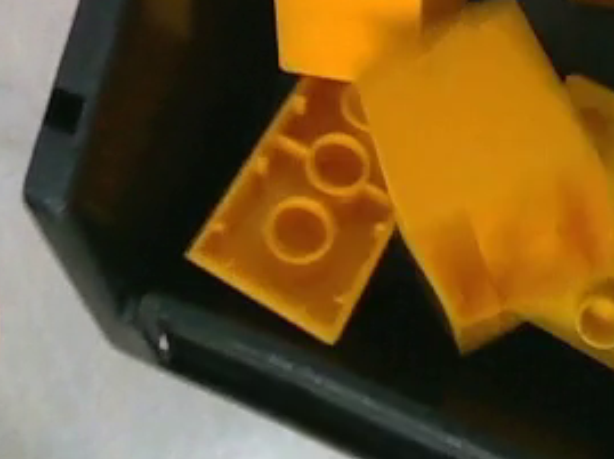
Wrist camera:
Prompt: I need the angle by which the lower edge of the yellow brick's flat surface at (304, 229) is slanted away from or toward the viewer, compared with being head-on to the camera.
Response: toward the viewer by 4 deg

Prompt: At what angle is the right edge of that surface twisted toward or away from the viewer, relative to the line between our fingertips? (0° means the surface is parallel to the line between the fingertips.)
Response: toward the viewer by 8 deg

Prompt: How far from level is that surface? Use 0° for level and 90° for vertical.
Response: 17 deg

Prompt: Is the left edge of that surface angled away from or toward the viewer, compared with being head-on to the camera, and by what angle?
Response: away from the viewer by 9 deg

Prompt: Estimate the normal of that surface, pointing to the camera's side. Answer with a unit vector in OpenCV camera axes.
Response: (-0.15, -0.07, -0.99)

